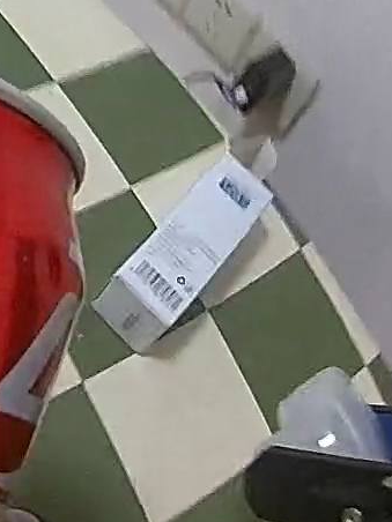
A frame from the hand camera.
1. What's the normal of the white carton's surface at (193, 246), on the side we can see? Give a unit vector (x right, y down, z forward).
[0.44, -0.45, -0.78]
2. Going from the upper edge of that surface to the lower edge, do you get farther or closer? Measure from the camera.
closer
